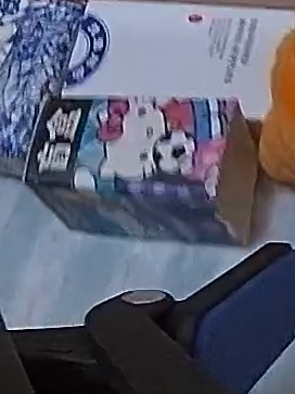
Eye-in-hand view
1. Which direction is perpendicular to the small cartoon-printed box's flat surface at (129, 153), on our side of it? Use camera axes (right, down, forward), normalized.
(-0.38, -0.41, -0.83)
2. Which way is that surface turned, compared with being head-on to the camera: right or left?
Left
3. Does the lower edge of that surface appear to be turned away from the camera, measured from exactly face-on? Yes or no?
No
